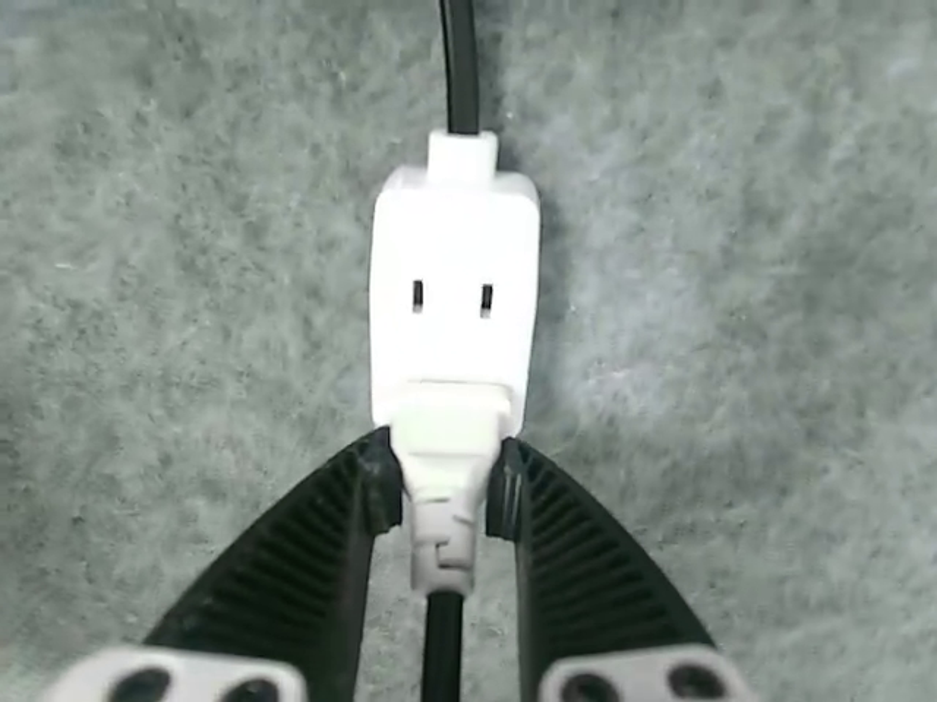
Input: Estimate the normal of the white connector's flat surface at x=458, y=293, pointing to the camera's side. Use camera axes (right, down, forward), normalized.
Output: [0.00, 0.39, -0.92]
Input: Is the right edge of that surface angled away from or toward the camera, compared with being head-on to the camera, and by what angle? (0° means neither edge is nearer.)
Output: 1° toward.
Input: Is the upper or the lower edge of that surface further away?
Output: Lower.
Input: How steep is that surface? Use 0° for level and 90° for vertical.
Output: 5°.
